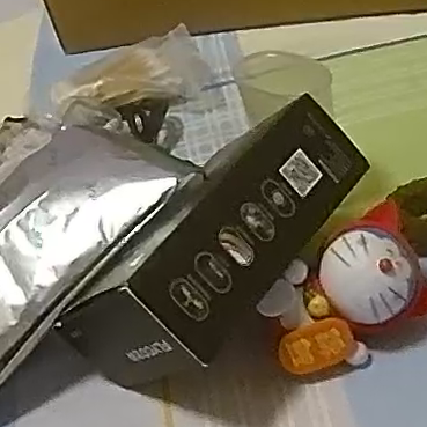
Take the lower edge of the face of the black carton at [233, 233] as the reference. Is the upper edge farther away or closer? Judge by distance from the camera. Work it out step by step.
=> Normal (right, down, forward): (0.46, -0.29, -0.84)
Result: Farther away
